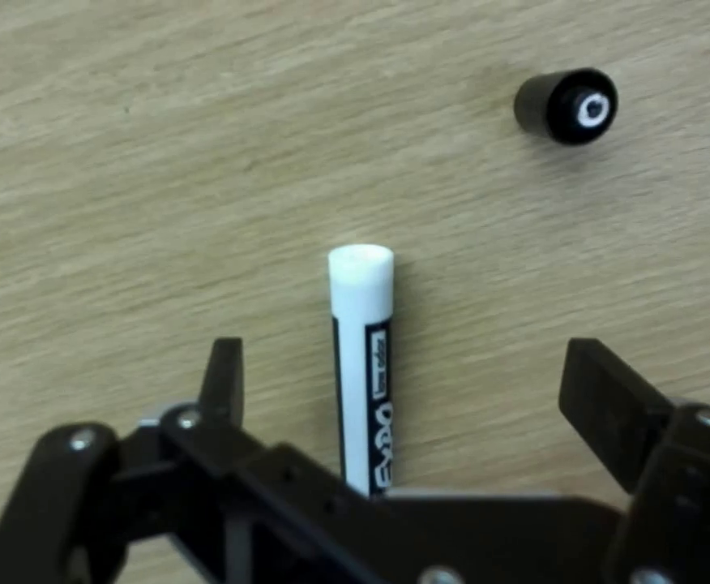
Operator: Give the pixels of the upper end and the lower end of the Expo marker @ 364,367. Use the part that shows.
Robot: 362,244 and 365,496
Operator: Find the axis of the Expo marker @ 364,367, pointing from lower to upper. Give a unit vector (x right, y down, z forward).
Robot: [-0.02, -0.94, -0.33]
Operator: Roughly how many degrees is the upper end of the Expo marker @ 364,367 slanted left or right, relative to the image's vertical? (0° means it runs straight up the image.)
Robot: 1 degree left
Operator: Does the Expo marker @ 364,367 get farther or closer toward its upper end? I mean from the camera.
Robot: Closer
